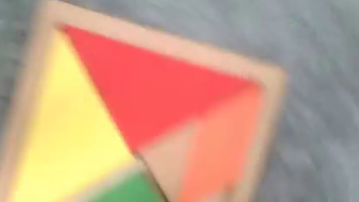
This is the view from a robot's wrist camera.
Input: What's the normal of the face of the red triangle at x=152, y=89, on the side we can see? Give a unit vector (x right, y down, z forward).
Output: [0.25, -0.10, -0.96]
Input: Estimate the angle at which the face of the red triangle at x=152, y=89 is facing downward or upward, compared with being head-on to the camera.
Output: Up by 8 degrees
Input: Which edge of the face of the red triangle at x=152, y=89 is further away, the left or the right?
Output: Right
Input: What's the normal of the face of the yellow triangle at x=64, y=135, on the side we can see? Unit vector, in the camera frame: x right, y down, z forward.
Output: [0.26, -0.04, -0.97]
